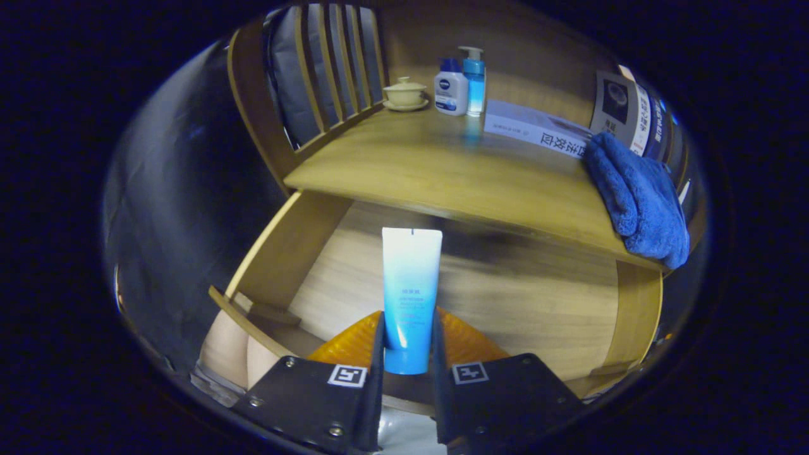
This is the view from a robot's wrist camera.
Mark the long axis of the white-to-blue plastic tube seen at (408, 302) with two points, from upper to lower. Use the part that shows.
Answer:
(411, 228) and (405, 374)
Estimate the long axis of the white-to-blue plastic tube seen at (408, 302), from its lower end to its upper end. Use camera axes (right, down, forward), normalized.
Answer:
x=0.04, y=-0.99, z=0.12
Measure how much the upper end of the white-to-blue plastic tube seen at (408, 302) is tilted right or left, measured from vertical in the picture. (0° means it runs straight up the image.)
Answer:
Right by 2 deg.
